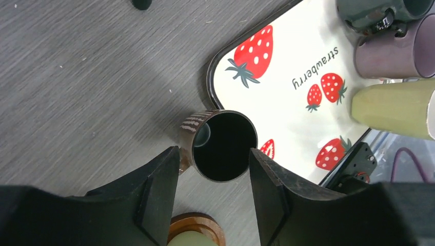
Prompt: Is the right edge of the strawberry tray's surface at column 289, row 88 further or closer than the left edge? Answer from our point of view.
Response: further

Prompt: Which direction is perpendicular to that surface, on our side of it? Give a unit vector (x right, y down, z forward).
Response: (0.42, 0.13, -0.90)

